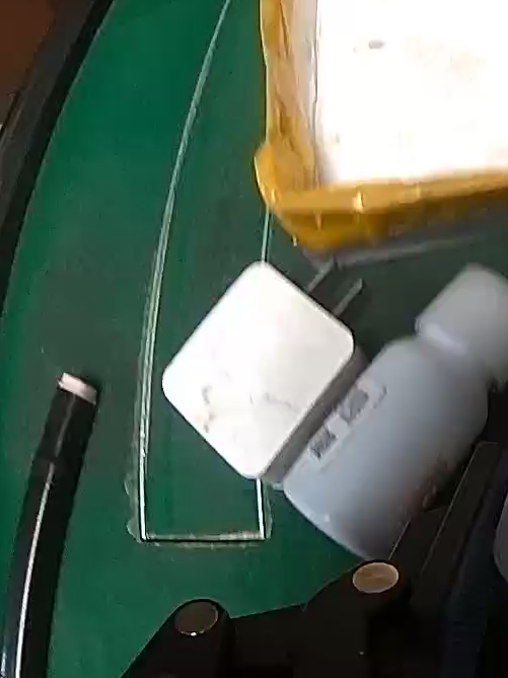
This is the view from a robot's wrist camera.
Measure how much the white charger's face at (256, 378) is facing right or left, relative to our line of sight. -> 24 degrees left
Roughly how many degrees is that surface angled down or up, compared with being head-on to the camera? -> 19 degrees up
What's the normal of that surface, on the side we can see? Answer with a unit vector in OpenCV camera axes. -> x=-0.38, y=-0.36, z=-0.85
